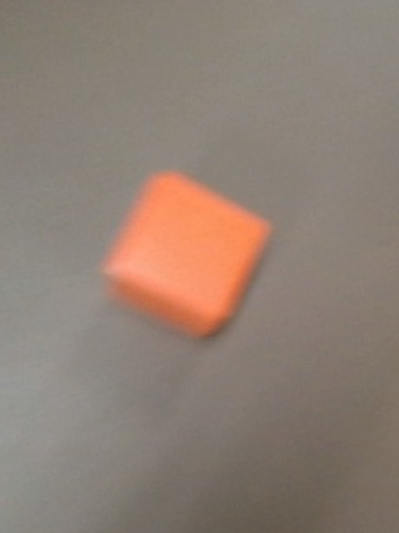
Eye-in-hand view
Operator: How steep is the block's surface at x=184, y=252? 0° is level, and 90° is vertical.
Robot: 2 degrees
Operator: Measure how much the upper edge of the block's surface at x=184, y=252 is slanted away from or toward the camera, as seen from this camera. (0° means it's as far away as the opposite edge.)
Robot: away by 16 degrees
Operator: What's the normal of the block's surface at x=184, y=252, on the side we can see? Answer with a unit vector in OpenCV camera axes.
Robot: (0.17, -0.26, -0.95)
